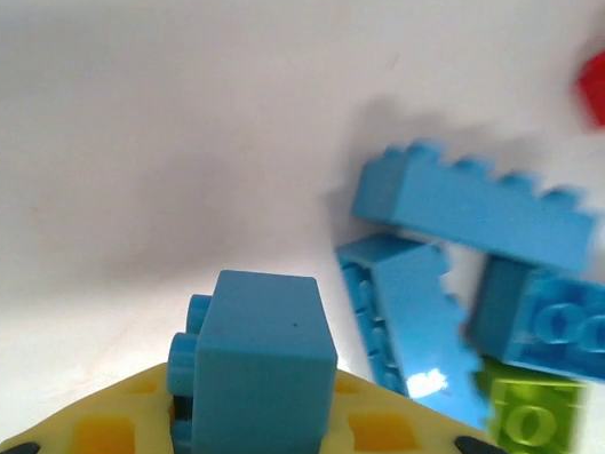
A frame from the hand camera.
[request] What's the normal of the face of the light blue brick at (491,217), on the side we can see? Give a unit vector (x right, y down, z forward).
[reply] (0.26, 0.08, -0.96)
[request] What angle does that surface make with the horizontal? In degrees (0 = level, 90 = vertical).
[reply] 0°
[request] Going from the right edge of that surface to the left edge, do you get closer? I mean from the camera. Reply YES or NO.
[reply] YES
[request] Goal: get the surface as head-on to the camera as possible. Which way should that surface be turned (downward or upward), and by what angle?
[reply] Turn it upward by 5°
